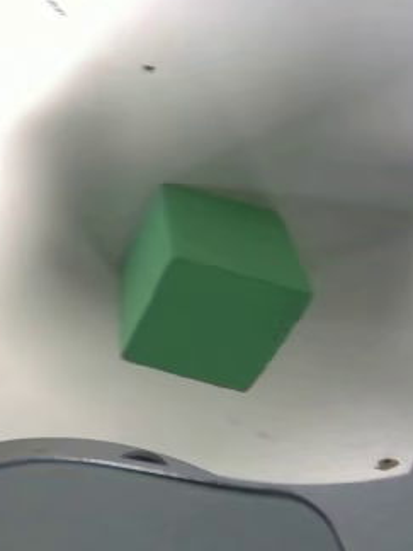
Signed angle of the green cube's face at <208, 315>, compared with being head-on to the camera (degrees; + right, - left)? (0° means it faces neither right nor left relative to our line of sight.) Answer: 8
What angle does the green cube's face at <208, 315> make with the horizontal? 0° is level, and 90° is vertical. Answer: 2°
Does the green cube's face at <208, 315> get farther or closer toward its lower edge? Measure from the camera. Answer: farther
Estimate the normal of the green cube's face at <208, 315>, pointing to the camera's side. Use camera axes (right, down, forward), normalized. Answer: (0.12, 0.57, -0.81)
